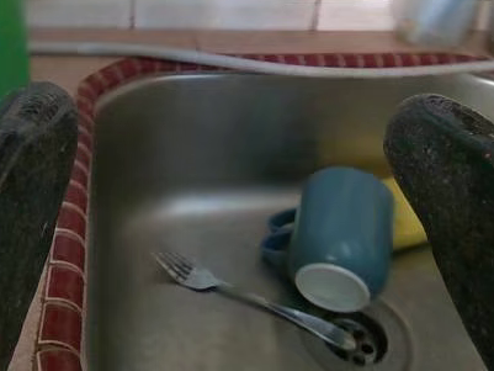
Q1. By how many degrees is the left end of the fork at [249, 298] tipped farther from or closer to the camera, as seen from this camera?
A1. 8 deg farther

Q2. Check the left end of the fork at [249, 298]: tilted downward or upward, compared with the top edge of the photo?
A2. up

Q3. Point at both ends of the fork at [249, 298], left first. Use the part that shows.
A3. [151, 258] and [357, 342]

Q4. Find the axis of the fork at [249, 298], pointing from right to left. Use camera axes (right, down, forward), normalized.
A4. x=-0.94, y=-0.29, z=0.20

